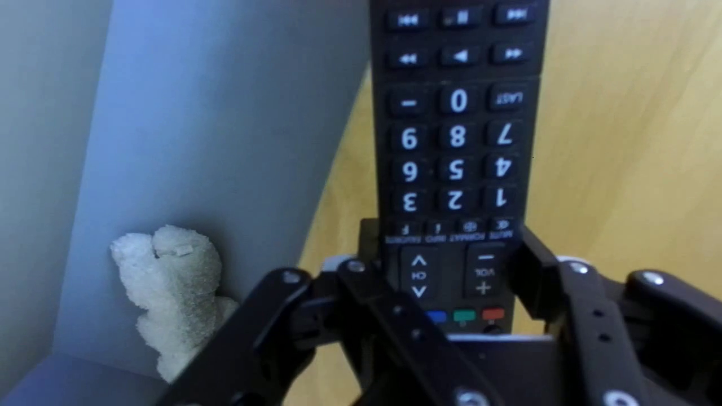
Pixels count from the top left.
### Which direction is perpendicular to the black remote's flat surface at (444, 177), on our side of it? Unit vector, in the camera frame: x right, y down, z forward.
(0.01, 0.33, -0.94)

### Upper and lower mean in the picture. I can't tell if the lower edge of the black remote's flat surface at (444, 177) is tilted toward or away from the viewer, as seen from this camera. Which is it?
away from the viewer

